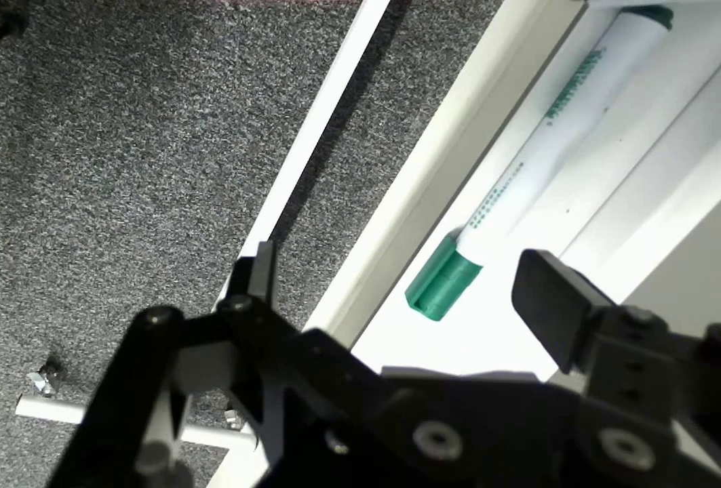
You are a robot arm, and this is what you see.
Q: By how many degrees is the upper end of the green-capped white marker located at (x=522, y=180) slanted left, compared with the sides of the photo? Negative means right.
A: -38
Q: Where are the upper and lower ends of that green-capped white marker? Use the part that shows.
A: (x=661, y=5) and (x=418, y=312)
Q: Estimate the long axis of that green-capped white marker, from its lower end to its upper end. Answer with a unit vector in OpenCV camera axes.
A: (0.51, -0.79, -0.34)
